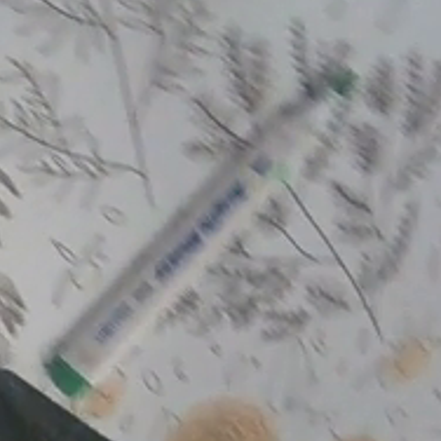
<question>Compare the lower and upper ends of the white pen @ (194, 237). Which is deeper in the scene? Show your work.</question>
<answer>Ends: upper (348, 70); lower (56, 386)
Axis, lower to upper (right, down, forward): x=0.62, y=-0.73, z=0.28
Result: Upper.</answer>
